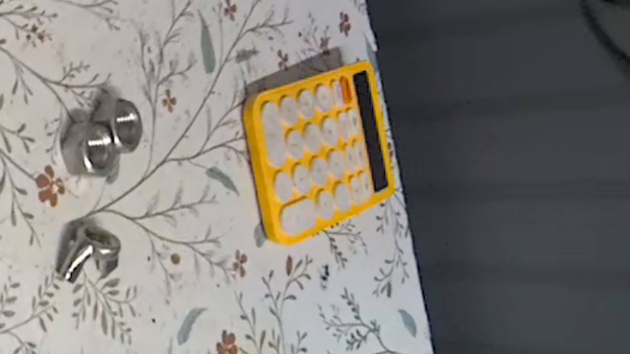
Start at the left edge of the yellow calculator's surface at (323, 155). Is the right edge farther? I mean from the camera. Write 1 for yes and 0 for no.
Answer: 1
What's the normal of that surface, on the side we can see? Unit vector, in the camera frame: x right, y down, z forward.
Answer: (0.87, -0.05, -0.48)
